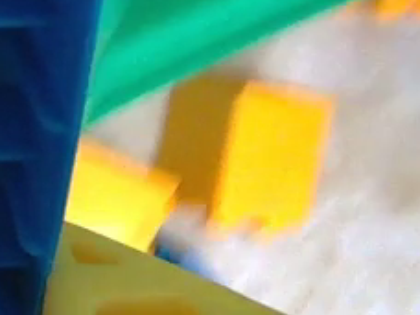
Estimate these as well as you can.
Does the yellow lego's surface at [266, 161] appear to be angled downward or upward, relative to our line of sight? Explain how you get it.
Normal (right, down, forward): [0.58, 0.26, -0.77]
Result: Downward.
